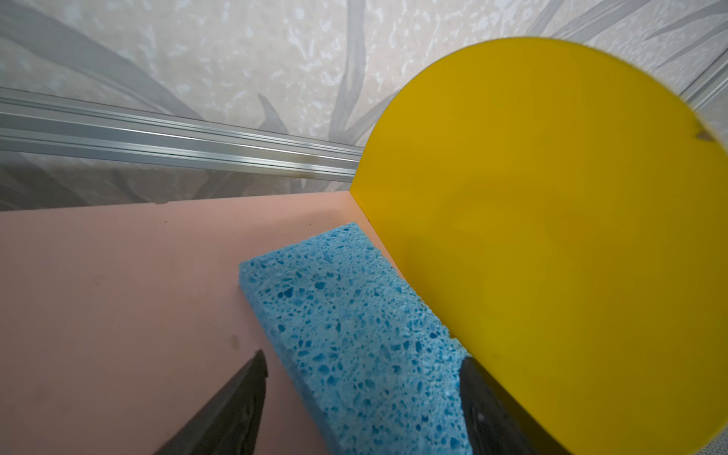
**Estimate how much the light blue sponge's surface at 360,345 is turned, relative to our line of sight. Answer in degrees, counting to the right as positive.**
19

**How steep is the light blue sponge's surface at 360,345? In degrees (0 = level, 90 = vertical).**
2°

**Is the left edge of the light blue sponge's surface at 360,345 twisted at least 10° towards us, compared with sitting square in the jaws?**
yes

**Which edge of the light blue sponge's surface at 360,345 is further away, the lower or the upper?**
the upper edge

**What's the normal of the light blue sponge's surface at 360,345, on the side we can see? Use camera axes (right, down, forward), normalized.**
x=0.32, y=-0.68, z=-0.66

